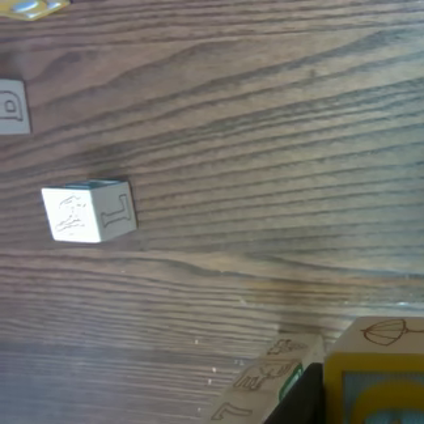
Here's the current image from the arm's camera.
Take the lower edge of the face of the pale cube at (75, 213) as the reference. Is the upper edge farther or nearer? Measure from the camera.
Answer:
Nearer.
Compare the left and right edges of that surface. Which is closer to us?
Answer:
The right edge.
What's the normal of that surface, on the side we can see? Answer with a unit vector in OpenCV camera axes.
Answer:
x=-0.53, y=0.23, z=-0.81
